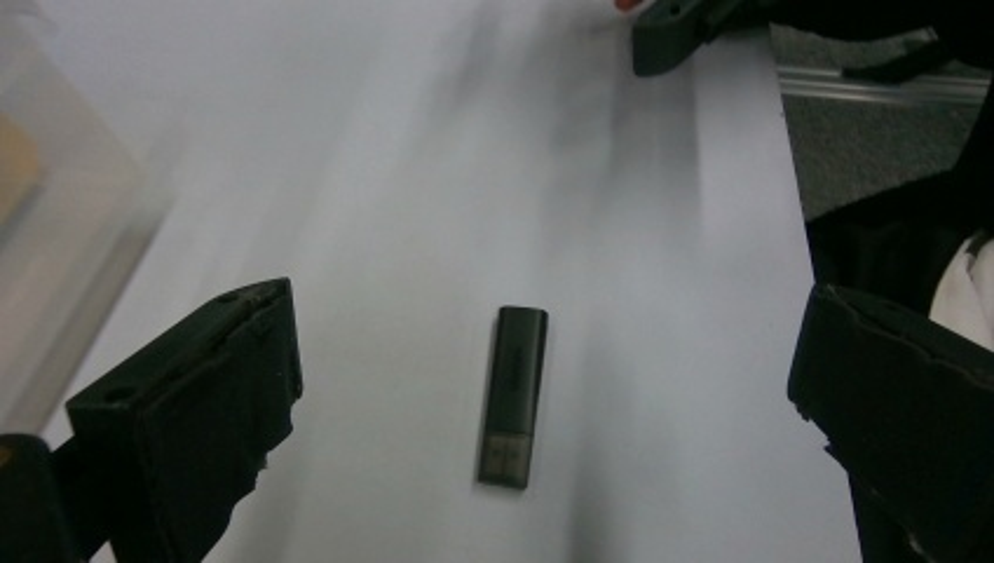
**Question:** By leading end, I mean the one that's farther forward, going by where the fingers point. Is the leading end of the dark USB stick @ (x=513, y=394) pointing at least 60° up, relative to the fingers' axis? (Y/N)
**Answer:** N

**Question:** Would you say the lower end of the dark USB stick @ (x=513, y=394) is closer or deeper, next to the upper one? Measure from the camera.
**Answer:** closer

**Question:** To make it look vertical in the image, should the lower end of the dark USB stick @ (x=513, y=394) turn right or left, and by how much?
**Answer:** turn it right by 6°

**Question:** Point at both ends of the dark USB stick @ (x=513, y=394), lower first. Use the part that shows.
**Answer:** (x=503, y=486) and (x=522, y=307)

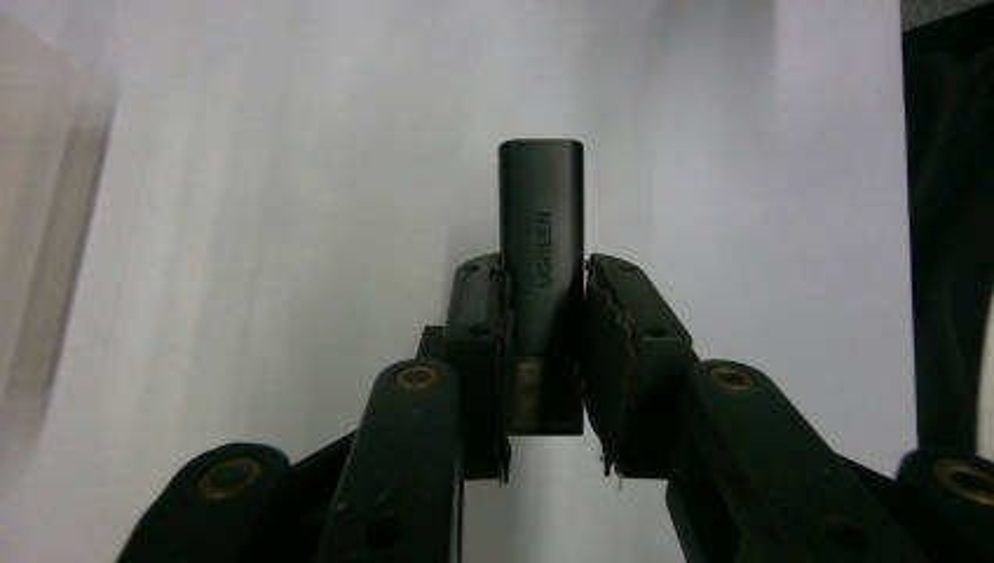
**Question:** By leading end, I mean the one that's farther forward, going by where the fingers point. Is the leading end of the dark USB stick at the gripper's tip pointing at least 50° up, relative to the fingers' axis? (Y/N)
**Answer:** Y

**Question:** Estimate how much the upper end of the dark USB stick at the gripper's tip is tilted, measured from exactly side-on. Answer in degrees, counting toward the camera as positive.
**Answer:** -2

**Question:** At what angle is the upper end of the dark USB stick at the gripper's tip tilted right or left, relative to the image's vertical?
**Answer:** 0°

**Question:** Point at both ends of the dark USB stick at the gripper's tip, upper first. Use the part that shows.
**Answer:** (x=545, y=140) and (x=545, y=433)

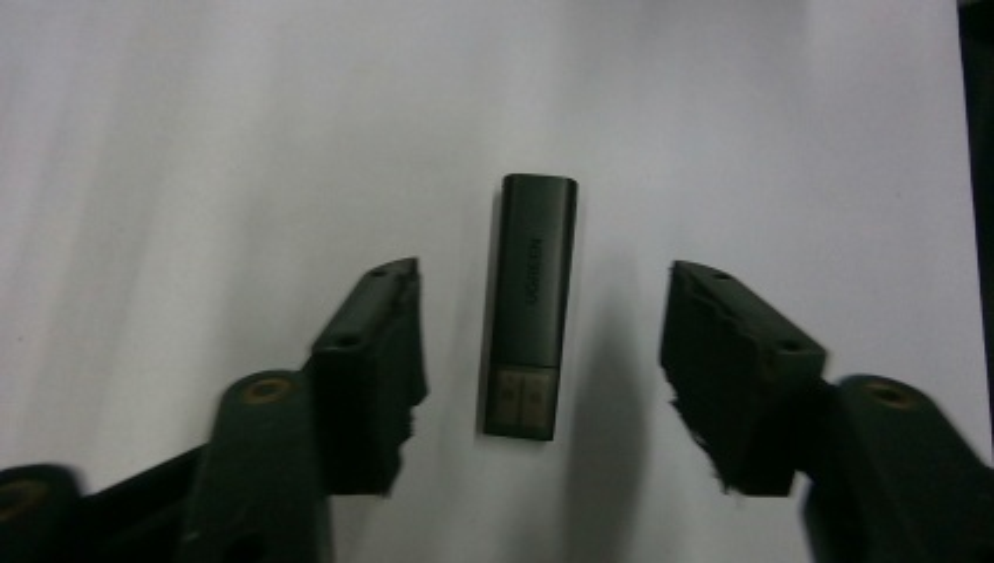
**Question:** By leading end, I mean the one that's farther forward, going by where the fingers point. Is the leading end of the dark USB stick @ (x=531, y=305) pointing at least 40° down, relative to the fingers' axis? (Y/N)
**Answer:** N

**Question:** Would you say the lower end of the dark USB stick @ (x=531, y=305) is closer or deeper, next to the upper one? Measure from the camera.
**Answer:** closer

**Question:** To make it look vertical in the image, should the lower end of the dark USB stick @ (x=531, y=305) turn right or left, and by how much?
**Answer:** turn it right by 6°

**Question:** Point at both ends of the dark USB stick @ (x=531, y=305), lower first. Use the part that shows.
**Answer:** (x=518, y=437) and (x=545, y=176)

